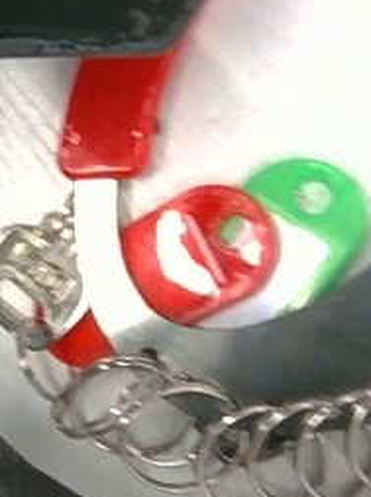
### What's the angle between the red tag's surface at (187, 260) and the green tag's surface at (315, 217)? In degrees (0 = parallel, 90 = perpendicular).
4°

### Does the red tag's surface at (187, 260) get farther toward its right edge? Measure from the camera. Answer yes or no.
no

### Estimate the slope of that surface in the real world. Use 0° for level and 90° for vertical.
4°

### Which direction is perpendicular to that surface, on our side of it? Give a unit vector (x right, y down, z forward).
x=-0.22, y=0.00, z=-0.98

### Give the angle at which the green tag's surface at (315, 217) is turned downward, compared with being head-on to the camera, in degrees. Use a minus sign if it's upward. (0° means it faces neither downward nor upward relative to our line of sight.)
2

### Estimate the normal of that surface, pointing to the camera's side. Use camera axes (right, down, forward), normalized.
x=-0.18, y=0.06, z=-0.98

